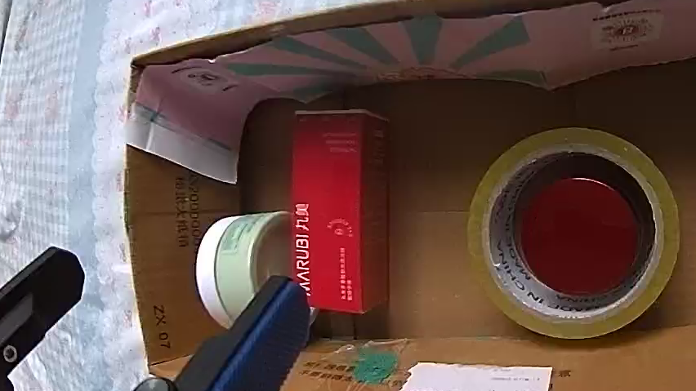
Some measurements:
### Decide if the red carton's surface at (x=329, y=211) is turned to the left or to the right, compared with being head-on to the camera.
To the left.

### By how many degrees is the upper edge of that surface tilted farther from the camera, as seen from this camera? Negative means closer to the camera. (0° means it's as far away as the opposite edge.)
-3

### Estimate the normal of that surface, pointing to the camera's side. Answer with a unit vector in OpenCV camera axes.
[-0.43, 0.02, -0.90]

